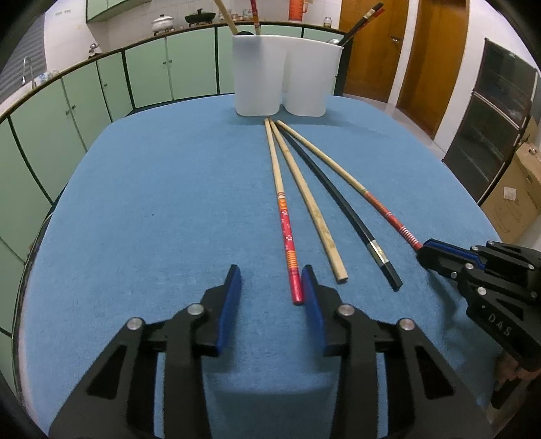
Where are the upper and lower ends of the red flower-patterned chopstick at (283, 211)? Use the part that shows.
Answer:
(266, 118) and (299, 305)
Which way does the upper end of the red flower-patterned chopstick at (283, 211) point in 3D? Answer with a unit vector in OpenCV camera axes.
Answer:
x=-0.09, y=-0.78, z=0.62
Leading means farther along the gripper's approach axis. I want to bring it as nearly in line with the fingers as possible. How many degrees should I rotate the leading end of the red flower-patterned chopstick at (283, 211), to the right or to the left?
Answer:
turn it 7° right
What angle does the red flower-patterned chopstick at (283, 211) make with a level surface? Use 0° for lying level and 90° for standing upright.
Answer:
0°
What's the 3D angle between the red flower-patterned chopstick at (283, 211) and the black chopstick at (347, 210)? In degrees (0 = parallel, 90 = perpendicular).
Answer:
15°
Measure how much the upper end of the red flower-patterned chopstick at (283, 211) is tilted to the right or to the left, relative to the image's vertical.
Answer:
10° left
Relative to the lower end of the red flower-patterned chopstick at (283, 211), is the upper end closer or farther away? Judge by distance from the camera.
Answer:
farther away
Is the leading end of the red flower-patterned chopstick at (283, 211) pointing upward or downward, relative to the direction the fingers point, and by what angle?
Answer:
37° up
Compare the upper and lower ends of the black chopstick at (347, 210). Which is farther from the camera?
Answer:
upper
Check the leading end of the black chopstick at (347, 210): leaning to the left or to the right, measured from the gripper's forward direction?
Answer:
left
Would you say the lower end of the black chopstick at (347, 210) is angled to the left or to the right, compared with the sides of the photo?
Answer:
right
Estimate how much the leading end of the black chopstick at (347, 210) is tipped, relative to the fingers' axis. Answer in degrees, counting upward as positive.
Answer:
36
